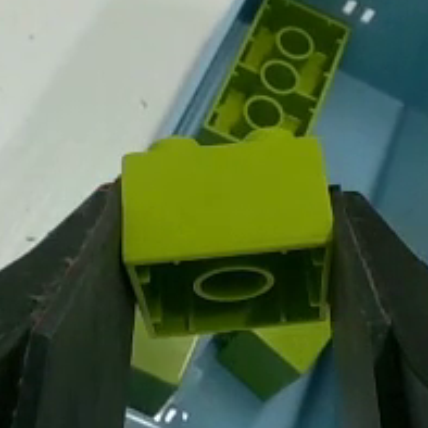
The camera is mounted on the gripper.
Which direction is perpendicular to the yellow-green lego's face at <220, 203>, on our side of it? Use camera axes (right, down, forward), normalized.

x=-0.08, y=-0.50, z=-0.86

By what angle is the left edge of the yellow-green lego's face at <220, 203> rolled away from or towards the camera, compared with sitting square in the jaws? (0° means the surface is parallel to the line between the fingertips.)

away from the camera by 1°

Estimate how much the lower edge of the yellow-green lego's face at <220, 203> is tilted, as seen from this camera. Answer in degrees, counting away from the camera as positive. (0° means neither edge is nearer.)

-31

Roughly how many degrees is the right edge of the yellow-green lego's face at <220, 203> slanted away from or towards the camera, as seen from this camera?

towards the camera by 5°

